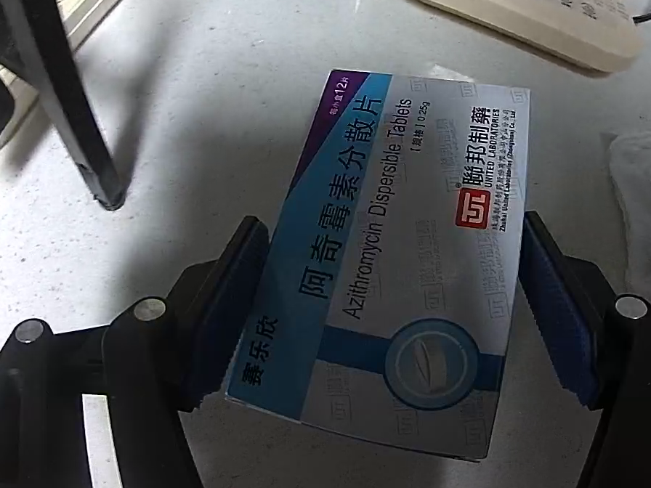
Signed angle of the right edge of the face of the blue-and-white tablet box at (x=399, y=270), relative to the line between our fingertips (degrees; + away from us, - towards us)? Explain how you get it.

Normal (right, down, forward): (-0.19, -0.31, -0.93)
Line between the fingertips: (0.99, 0.02, -0.12)
Result: -5

